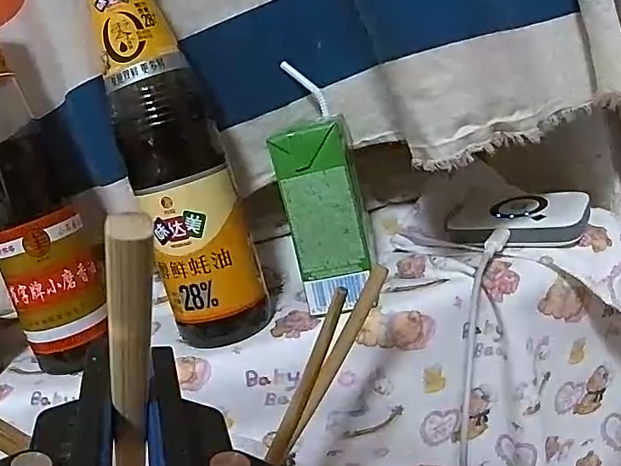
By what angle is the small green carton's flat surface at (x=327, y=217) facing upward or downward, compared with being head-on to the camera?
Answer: 15° downward
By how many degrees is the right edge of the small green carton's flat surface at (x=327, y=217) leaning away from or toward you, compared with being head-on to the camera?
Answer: 4° toward me
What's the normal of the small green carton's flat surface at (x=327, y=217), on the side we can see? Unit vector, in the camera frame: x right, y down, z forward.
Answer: x=-0.10, y=0.28, z=-0.96
